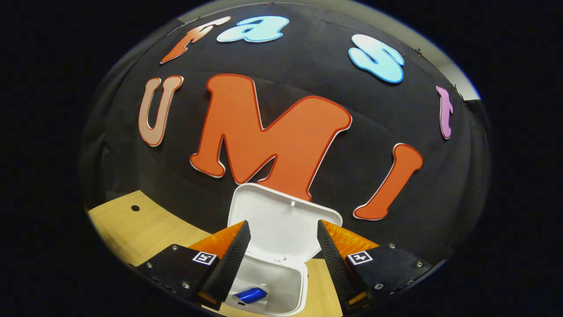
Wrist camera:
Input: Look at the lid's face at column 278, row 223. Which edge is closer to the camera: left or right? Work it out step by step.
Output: Normal (right, down, forward): (-0.16, 0.18, -0.97)
Result: the right edge
